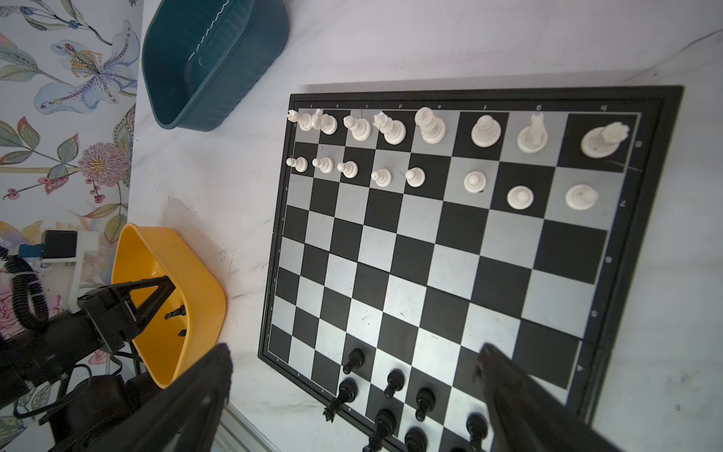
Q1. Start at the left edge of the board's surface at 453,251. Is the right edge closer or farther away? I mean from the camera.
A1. Closer

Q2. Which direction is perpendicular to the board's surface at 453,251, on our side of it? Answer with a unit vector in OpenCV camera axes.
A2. x=-0.46, y=0.05, z=-0.89

